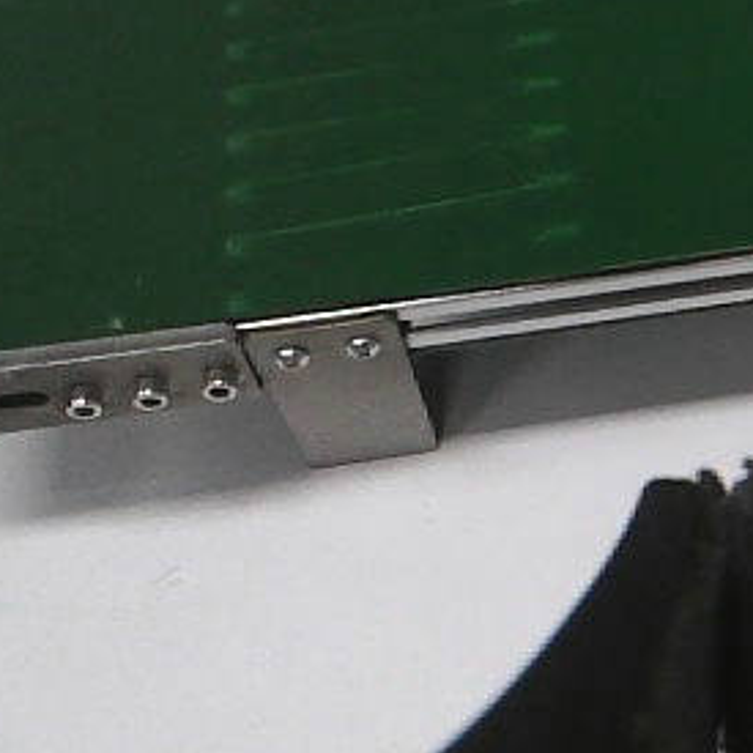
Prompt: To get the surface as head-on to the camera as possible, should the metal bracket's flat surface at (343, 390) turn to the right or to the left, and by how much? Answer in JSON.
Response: {"turn": "left", "degrees": 4}

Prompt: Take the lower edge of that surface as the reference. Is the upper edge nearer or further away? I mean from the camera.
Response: Nearer.

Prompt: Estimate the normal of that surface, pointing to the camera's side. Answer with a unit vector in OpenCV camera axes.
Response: x=0.04, y=0.87, z=-0.49

